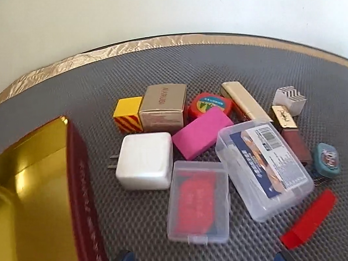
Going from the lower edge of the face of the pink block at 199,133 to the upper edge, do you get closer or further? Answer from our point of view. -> Further
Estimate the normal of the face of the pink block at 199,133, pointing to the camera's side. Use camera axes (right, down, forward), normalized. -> [-0.16, -0.39, -0.91]
